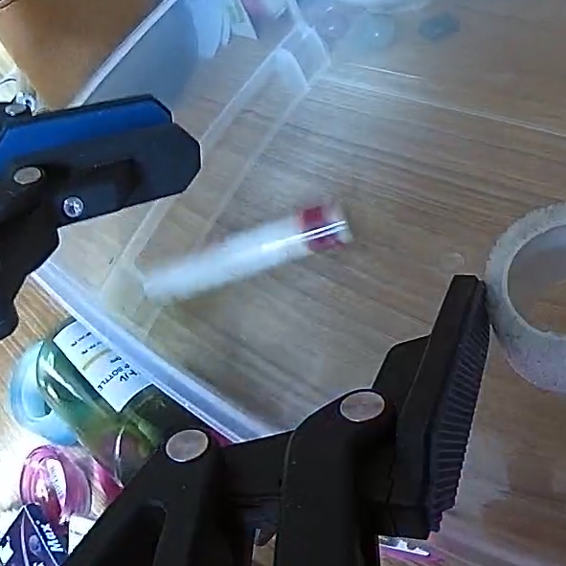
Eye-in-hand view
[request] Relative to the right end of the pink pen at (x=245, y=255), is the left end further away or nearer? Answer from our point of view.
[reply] Further away
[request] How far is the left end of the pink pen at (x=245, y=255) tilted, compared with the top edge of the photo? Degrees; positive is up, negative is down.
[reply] -21
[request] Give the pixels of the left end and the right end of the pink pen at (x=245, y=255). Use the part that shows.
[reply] (x=145, y=292) and (x=346, y=217)
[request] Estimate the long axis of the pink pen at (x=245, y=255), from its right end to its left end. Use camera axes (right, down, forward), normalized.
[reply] x=-0.90, y=0.33, z=0.29
